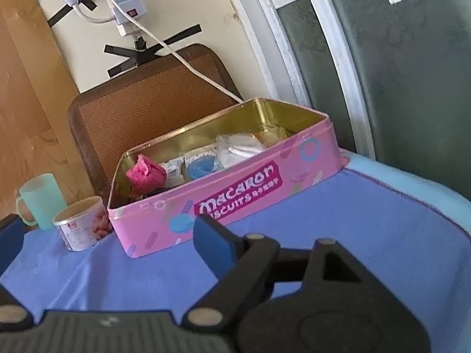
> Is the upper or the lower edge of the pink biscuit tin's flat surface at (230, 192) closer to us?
The upper edge
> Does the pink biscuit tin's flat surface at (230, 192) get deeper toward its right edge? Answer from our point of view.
Yes
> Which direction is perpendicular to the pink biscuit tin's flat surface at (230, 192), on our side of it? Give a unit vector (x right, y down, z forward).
(0.26, 0.32, -0.91)
